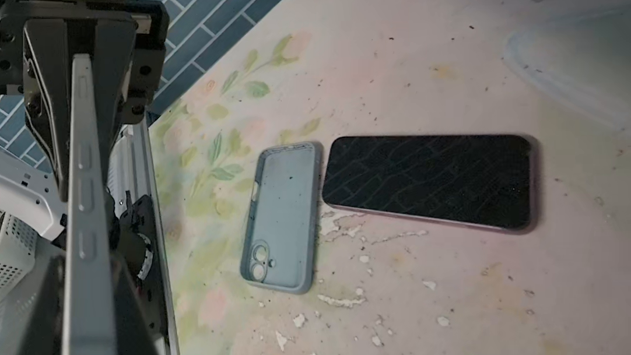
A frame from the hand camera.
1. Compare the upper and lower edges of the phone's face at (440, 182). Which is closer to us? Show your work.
Normal (right, down, forward): [-0.53, -0.45, -0.72]
Result: Lower.
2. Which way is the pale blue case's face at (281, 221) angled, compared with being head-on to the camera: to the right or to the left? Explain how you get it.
Normal (right, down, forward): [-0.52, -0.43, -0.73]
Result: Left.
